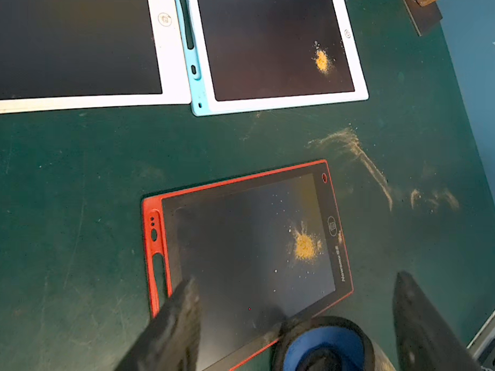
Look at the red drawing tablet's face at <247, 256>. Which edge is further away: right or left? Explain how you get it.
Normal (right, down, forward): [0.56, -0.06, -0.83]
Result: the right edge

